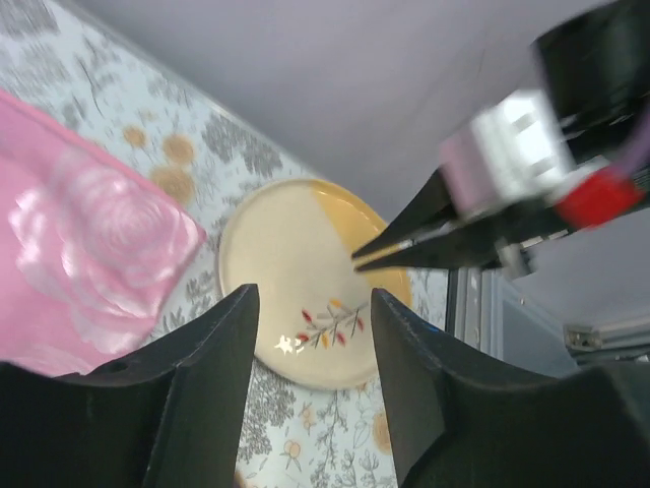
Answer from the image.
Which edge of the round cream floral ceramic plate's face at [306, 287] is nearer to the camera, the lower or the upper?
Lower
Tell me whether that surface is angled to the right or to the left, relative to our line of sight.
Right
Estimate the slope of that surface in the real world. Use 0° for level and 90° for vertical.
1°
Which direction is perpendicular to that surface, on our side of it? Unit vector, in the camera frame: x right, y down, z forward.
[0.57, -0.38, -0.73]
